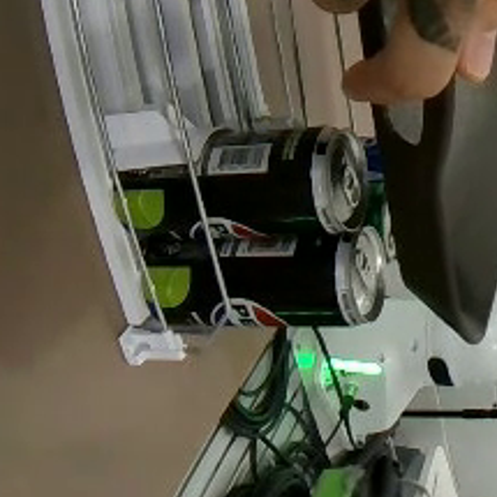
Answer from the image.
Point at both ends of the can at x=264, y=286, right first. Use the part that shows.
x=383, y=280 and x=145, y=291
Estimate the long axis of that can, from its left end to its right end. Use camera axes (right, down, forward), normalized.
[0.90, -0.06, -0.44]
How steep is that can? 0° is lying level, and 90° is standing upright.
86 degrees
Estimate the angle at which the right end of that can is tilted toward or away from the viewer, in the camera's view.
26 degrees toward
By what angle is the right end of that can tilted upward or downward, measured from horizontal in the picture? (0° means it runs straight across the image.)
3 degrees up
